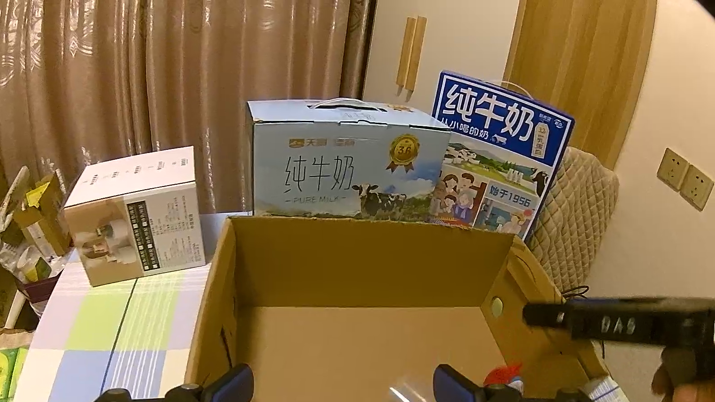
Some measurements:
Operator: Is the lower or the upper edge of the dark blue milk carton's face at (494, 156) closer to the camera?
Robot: Upper.
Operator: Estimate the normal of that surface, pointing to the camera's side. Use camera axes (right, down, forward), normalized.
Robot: [-0.29, 0.40, -0.87]
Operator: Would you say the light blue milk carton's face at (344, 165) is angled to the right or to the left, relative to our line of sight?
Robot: Right.
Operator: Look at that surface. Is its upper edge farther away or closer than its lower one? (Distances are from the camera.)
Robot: Closer.
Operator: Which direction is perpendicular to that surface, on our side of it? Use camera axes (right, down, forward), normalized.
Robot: [0.35, 0.48, -0.80]
